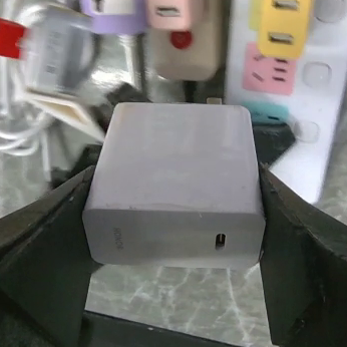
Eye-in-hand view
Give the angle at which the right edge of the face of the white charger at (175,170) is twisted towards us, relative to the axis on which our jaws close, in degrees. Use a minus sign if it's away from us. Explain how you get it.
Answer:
Normal (right, down, forward): [-0.05, -0.73, -0.69]
Line between the fingertips: [1.00, 0.00, -0.06]
Result: 1
